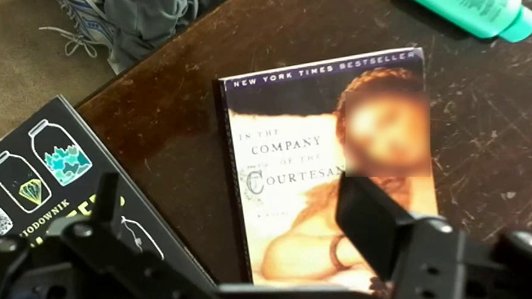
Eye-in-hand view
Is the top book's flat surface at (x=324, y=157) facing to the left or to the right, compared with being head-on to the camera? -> To the right
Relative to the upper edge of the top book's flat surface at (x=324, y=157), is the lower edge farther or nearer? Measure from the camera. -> Farther
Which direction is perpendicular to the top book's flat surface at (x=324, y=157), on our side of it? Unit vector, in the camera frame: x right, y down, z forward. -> x=0.26, y=0.15, z=-0.95
